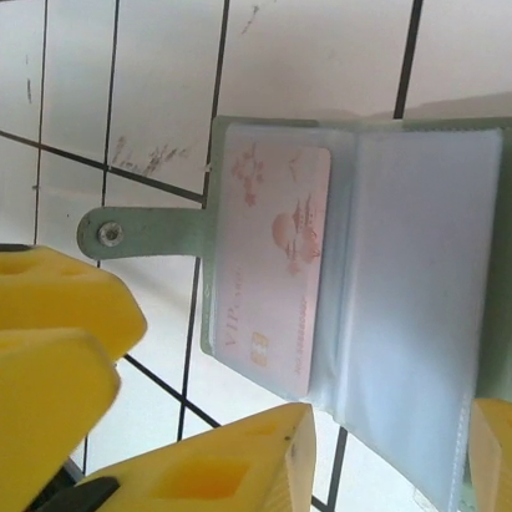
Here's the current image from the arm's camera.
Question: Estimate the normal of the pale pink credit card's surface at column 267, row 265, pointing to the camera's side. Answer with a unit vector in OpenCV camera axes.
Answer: (-0.80, 0.05, -0.60)

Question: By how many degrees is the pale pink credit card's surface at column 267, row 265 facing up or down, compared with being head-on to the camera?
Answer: down by 6 deg

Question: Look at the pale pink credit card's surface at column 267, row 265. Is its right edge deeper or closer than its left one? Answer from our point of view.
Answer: closer

